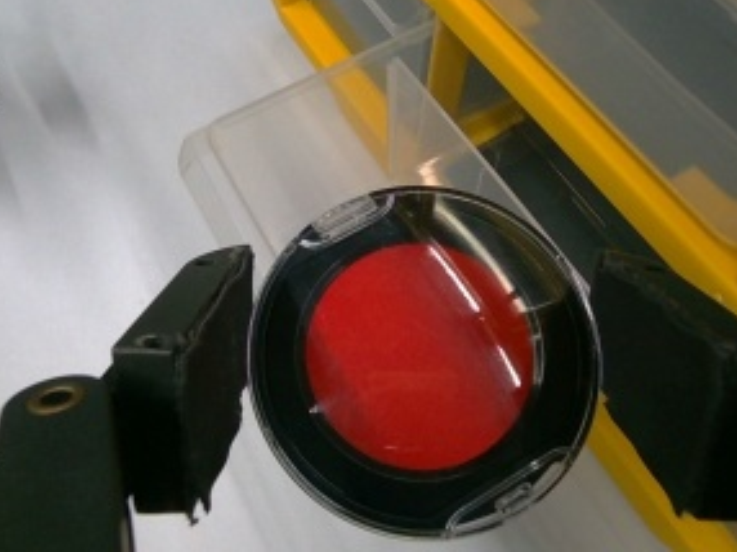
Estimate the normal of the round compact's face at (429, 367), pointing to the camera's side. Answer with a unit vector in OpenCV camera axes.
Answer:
[-0.01, -0.29, -0.96]
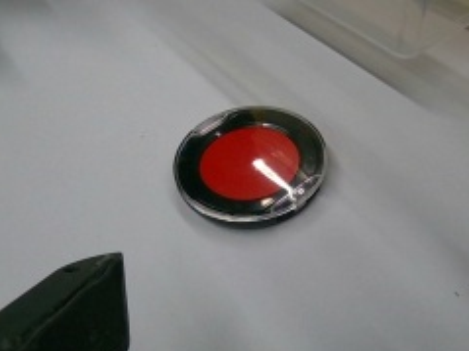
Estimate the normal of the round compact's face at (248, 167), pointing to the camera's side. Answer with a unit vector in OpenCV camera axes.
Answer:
[-0.14, -0.65, -0.75]
